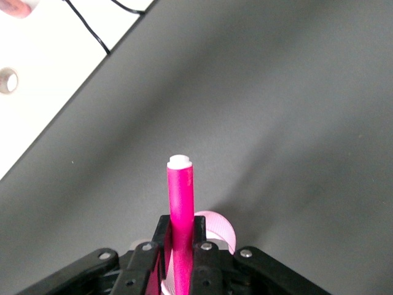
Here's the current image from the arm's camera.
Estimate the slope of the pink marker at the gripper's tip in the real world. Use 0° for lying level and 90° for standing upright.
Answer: 12 degrees
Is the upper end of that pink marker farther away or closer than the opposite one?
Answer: closer
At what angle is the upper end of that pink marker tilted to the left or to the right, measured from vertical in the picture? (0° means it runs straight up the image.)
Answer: left by 3 degrees
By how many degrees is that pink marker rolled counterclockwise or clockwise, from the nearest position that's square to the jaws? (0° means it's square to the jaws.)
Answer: CCW by 1 degree
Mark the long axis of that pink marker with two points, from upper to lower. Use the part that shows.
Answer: (177, 155) and (185, 294)
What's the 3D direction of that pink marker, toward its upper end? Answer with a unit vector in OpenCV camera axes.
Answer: (-0.04, -0.99, -0.16)
